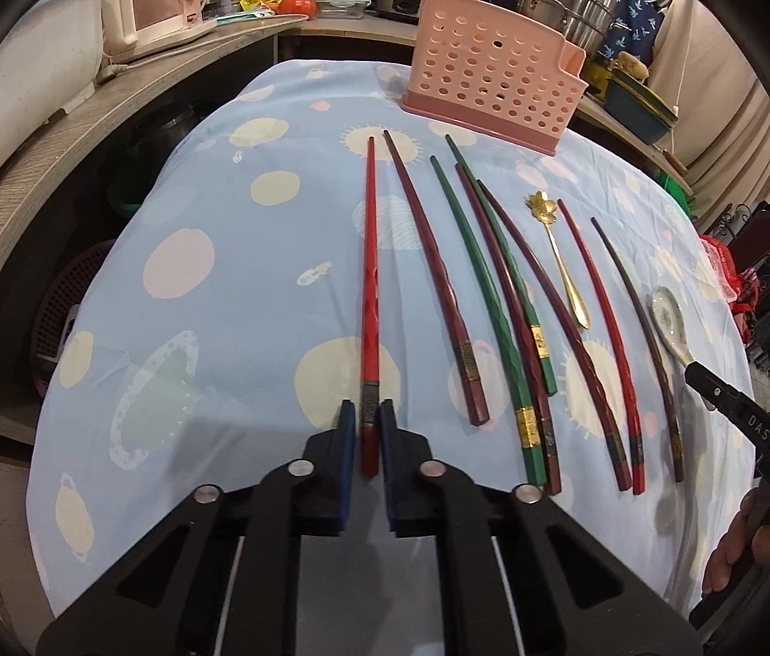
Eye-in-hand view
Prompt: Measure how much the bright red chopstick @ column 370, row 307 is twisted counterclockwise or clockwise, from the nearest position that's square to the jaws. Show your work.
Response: Ends: upper column 371, row 136; lower column 368, row 477
Axis, lower to upper (right, down, forward): [-0.01, -0.89, 0.45]
Fingers: [-0.07, -0.27, 0.96]
Result: CW by 1 deg

